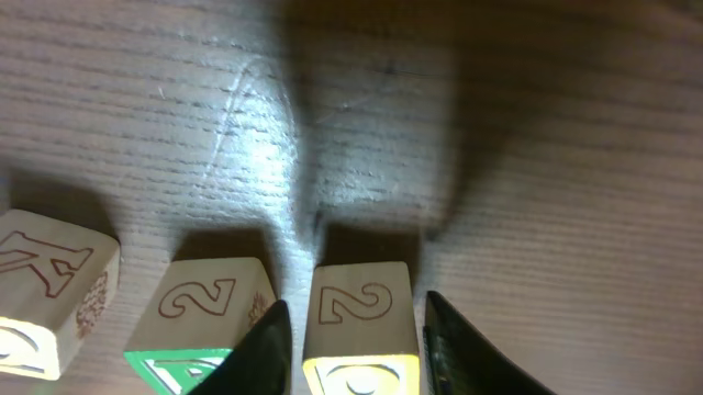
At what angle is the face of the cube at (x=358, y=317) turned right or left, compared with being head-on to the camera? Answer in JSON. {"direction": "left", "degrees": 4}
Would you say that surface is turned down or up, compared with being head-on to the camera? Up
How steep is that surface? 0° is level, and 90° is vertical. 88°
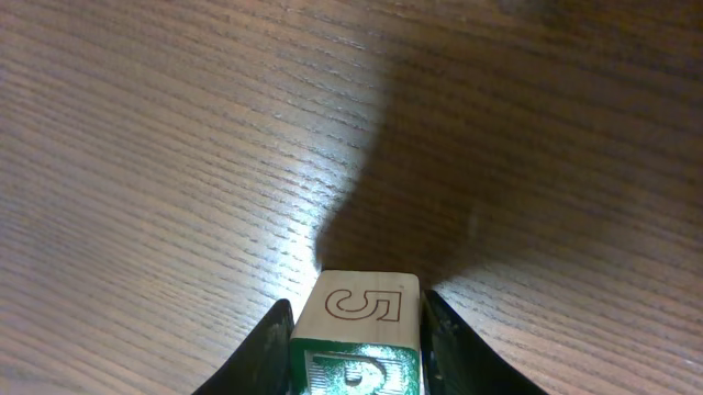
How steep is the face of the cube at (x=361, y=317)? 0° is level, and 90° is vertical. 88°
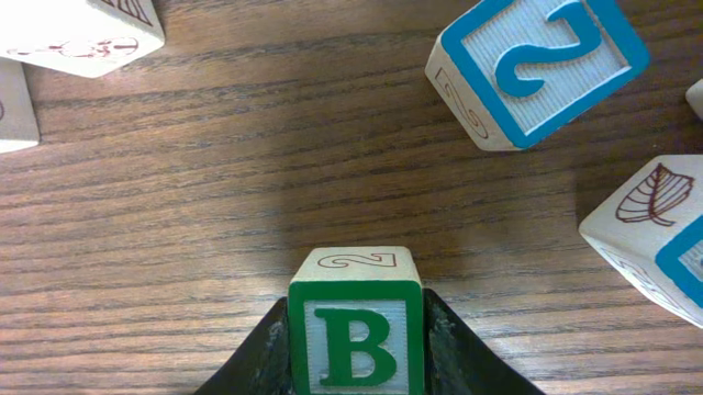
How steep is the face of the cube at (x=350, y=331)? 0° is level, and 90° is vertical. 6°
